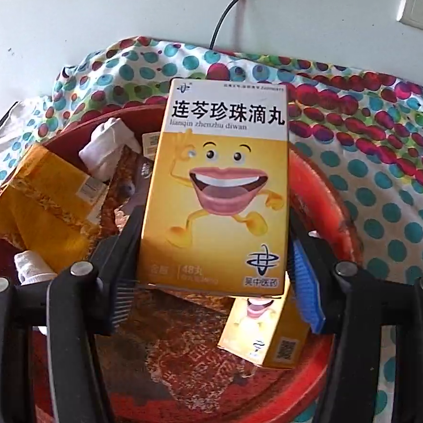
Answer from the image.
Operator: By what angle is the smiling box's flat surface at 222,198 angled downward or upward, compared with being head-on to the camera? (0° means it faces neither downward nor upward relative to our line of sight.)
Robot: 15° upward
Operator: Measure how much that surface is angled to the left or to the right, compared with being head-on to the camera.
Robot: 0°
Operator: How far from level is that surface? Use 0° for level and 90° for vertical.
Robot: 18°
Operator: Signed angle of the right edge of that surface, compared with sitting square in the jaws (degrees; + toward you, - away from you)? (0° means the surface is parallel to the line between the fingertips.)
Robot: 3
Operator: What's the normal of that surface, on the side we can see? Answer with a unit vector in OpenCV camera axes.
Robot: [-0.04, -0.22, -0.97]
